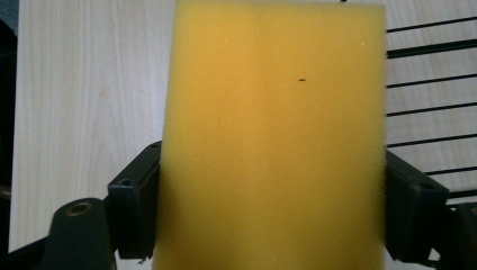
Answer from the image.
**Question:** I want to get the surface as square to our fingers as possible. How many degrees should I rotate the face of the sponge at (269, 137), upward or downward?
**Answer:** turn it 21° down

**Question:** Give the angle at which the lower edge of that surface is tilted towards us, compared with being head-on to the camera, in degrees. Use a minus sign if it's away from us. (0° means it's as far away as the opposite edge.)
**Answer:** 2

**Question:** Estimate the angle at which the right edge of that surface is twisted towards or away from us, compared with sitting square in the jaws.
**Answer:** 1° towards

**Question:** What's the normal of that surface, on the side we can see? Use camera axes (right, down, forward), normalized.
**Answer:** [-0.01, -0.05, -1.00]

